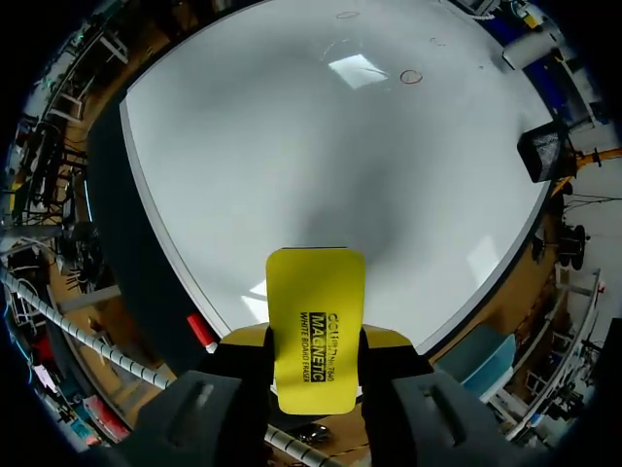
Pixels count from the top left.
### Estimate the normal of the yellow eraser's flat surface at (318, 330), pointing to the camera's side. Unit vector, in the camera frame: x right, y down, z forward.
(-0.03, -0.07, -1.00)

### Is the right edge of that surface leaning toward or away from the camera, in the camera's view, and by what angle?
0 degrees

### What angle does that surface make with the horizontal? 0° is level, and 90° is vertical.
4 degrees

